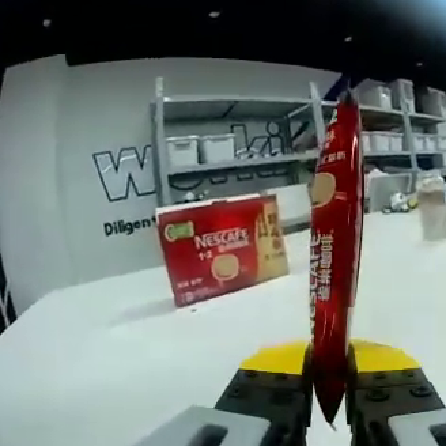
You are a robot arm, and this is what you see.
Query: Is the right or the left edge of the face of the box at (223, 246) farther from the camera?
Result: right
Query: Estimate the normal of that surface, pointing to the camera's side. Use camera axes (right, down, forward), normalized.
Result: x=0.31, y=0.02, z=-0.95
